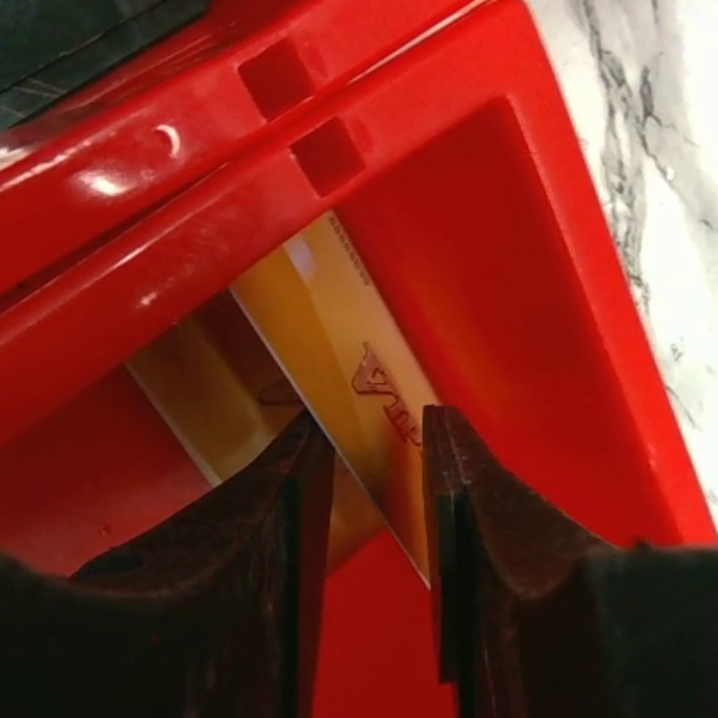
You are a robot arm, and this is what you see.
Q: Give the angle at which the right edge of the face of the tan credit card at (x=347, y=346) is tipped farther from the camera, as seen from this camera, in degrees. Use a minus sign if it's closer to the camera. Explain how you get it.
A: Normal (right, down, forward): x=0.76, y=-0.03, z=-0.65
Result: 48
